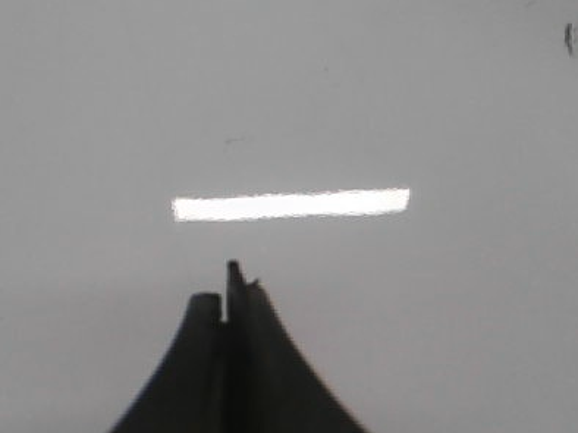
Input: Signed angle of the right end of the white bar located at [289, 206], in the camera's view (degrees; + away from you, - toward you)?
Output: 4
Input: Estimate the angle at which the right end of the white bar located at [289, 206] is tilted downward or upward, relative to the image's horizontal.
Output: 3 deg up
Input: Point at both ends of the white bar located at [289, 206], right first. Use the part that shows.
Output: [410, 200] and [172, 211]
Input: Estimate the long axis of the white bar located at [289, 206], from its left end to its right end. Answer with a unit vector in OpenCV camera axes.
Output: x=1.00, y=-0.05, z=0.07
